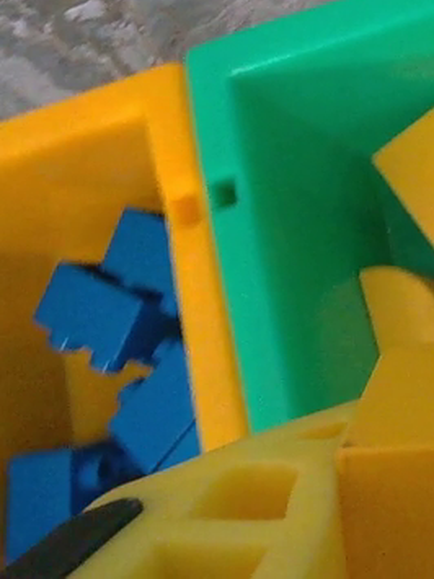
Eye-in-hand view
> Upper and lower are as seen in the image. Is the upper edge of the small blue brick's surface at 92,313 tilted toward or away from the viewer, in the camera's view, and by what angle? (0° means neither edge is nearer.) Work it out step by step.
Normal (right, down, forward): (-0.57, 0.01, -0.82)
Result: 2 degrees toward
